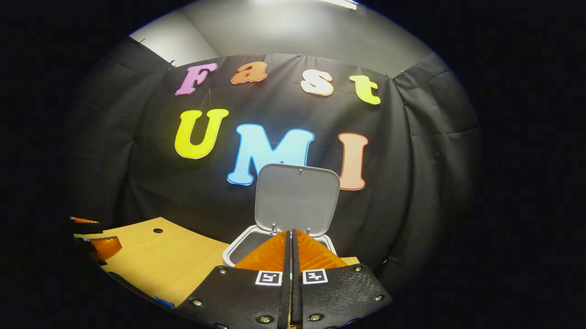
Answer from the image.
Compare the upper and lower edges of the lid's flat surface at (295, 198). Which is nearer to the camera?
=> Upper
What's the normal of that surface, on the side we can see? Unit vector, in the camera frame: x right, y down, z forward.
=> [0.00, 0.09, -1.00]
